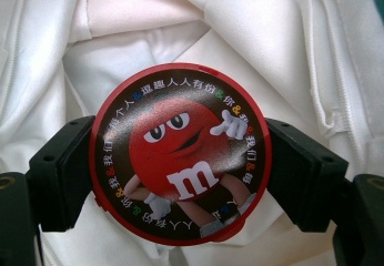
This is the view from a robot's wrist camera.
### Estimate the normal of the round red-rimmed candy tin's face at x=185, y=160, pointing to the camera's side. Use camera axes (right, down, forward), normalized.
(0.12, -0.05, -0.99)

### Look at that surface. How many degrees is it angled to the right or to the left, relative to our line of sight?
right by 5 degrees

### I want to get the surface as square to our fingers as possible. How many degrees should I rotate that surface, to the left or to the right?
turn it right by 1 degree

